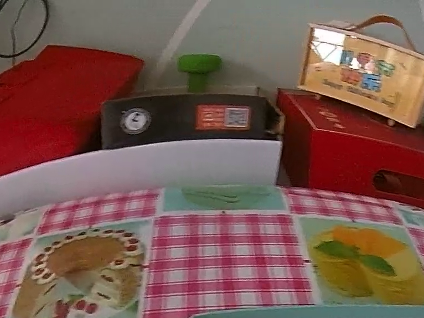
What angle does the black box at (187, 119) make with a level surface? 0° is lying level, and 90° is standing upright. 0°
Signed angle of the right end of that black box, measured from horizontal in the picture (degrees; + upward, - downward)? 5
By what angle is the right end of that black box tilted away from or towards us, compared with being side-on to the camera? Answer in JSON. {"direction": "away", "degrees": 4}
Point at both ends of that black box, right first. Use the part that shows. (277, 116) and (99, 134)
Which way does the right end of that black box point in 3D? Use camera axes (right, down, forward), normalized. (0.99, -0.07, 0.13)
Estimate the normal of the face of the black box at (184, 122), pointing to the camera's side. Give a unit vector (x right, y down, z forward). (0.13, 0.08, -0.99)
